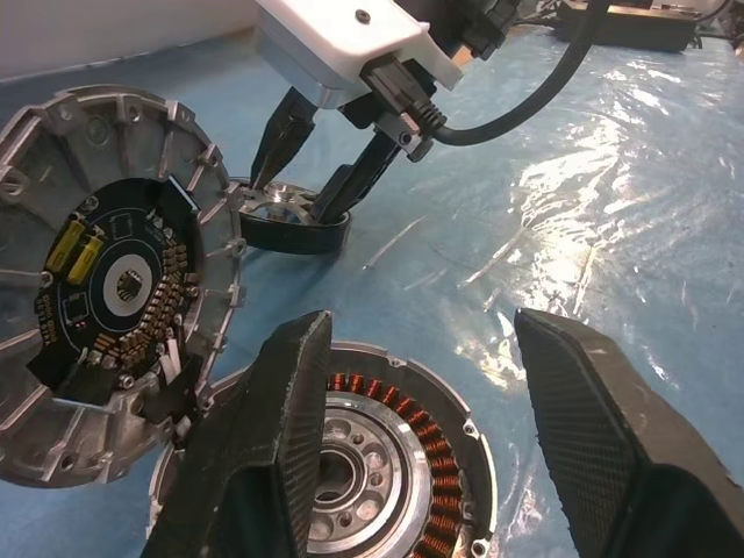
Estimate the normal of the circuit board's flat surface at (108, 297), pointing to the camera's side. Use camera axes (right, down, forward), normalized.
(0.95, 0.15, -0.28)

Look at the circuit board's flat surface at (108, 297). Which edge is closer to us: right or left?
the left edge

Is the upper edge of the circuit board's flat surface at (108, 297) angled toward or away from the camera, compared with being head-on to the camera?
toward the camera

